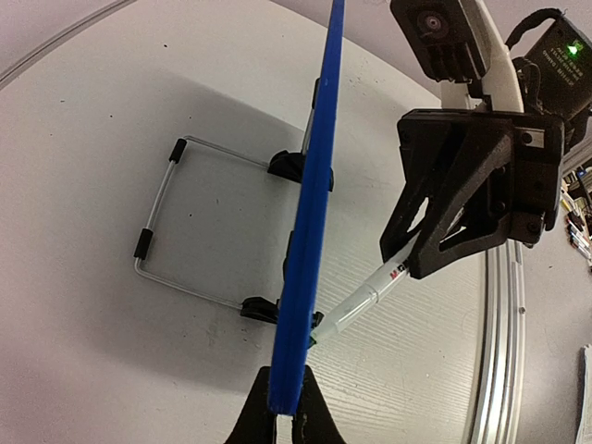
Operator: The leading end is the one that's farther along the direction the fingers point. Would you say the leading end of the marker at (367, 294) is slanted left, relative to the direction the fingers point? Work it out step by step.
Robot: Ends: right (421, 240); left (309, 345)
Axis, left to right (right, down, forward): x=0.76, y=-0.53, z=0.39
Fingers: x=-0.02, y=-0.45, z=0.89
Result: No.
